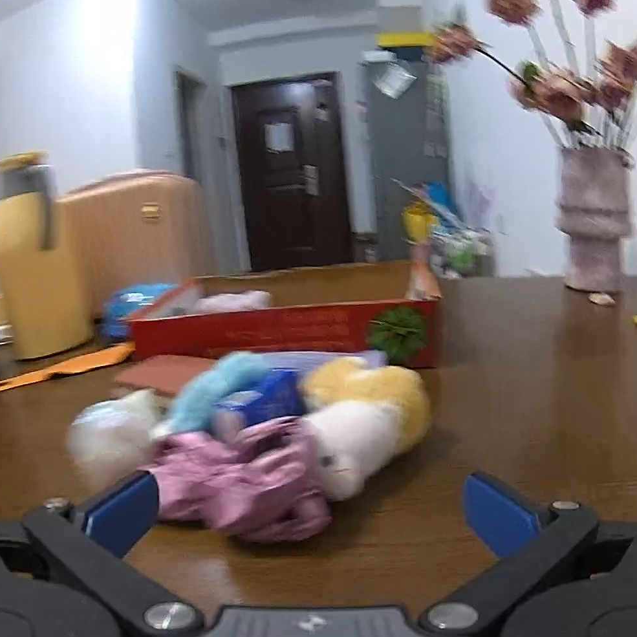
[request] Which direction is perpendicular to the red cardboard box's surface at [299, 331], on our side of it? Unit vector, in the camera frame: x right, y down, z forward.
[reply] [-0.11, 0.30, -0.95]
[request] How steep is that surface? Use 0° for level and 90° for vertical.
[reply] 89 degrees
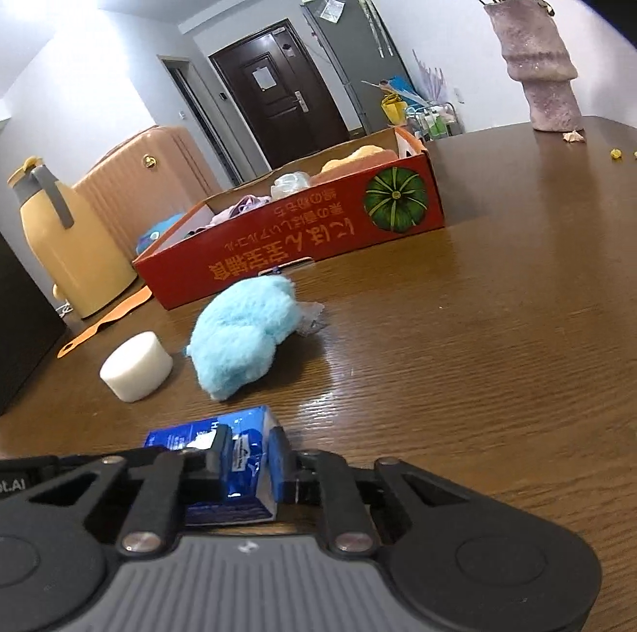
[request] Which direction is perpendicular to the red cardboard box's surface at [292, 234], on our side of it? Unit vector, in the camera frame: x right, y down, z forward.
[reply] [-0.10, 0.61, -0.79]
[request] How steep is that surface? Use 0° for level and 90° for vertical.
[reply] 88 degrees
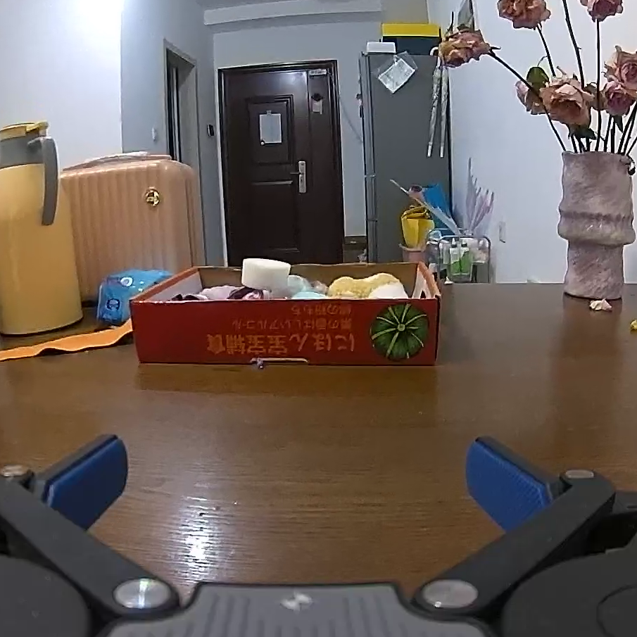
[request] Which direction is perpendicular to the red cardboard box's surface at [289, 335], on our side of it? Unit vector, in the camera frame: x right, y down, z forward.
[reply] [-0.09, 0.29, -0.95]
